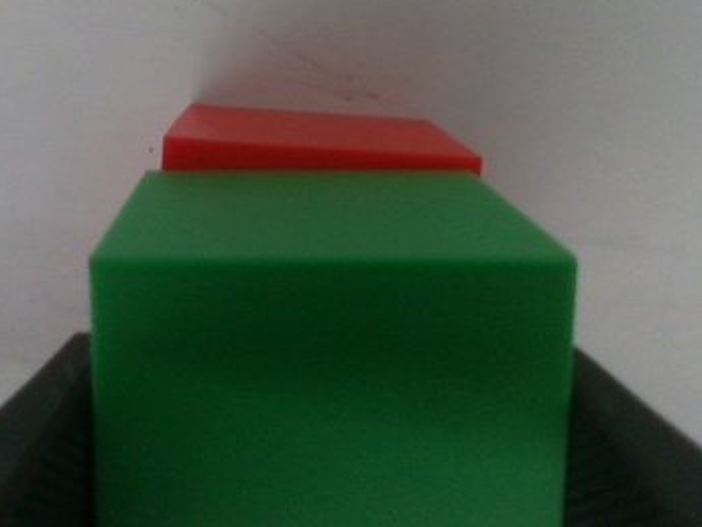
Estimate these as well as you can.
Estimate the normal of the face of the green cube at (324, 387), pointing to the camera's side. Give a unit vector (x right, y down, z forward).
x=0.12, y=0.17, z=-0.98
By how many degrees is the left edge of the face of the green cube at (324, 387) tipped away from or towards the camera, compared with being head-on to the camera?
towards the camera by 5 deg
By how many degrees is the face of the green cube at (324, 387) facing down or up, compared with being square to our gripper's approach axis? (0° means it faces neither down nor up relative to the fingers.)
up by 17 deg
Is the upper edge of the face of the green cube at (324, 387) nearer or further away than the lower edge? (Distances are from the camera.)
nearer
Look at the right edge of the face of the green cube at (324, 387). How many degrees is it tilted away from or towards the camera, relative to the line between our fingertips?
away from the camera by 2 deg
